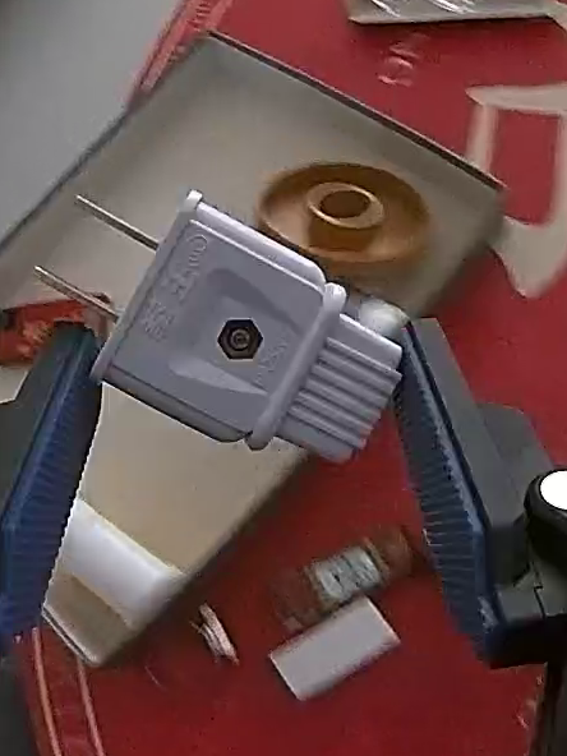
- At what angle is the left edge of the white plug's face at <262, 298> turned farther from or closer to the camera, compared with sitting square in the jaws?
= Closer by 3 degrees.
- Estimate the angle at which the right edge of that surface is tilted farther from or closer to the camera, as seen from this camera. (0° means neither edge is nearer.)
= Farther by 5 degrees.
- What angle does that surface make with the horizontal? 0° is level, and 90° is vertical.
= 33 degrees.
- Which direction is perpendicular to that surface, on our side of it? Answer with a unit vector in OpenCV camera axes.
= x=0.11, y=0.16, z=-0.98
